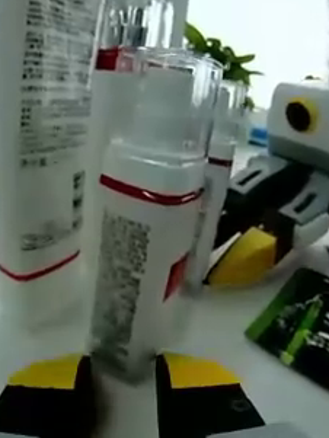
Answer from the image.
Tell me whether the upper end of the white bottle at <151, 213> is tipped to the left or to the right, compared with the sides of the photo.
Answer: Right.
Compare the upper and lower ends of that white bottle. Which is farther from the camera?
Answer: Lower.
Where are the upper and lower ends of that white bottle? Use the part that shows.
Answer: <176, 50> and <118, 376>
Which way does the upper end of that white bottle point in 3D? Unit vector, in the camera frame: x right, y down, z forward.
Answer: x=0.18, y=-0.91, z=-0.37
